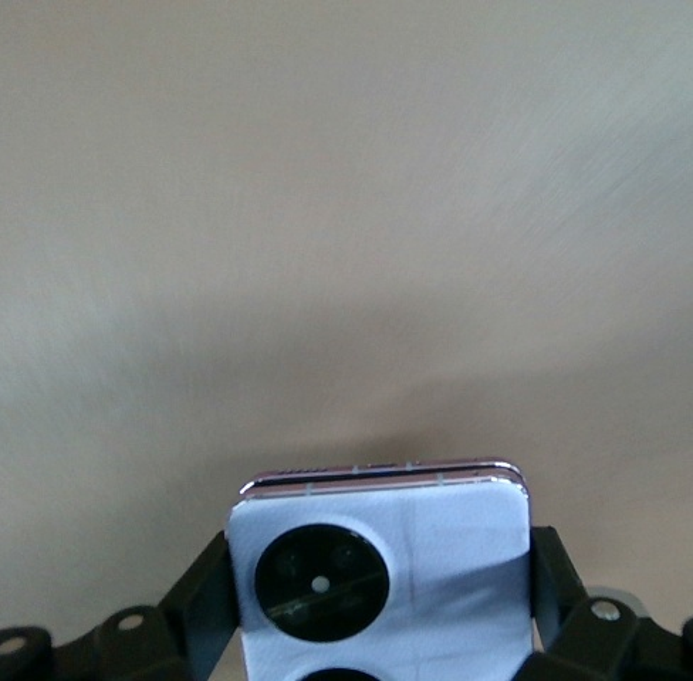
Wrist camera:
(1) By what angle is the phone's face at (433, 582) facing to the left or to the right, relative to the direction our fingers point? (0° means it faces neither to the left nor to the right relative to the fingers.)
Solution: 3° right.
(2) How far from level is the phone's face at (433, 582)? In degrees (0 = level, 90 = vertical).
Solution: 2°.
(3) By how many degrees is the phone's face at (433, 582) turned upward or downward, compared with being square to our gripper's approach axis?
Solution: 0°.
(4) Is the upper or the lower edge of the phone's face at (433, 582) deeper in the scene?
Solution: Lower.
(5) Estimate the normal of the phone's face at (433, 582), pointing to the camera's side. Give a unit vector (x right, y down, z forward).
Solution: x=-0.08, y=0.11, z=-0.99
